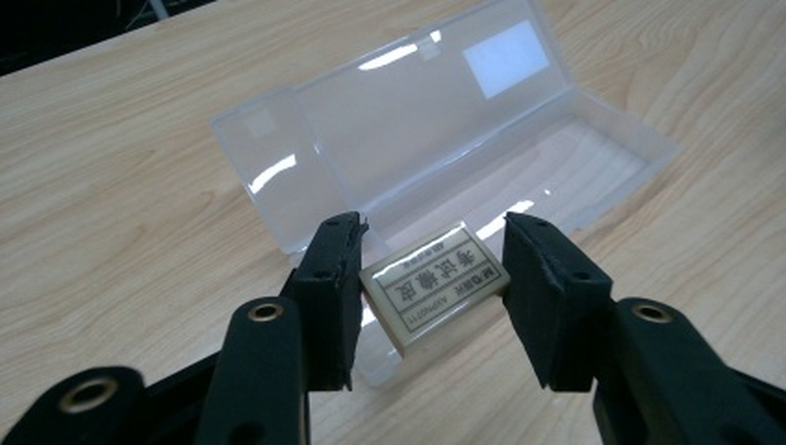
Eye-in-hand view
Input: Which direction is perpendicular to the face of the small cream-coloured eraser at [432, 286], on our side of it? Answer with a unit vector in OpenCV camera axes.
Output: x=0.04, y=-0.48, z=-0.88
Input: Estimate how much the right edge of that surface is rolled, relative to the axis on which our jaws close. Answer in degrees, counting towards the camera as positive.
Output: -2
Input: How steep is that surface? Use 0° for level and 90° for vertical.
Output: 8°
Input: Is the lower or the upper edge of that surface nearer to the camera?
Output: the lower edge
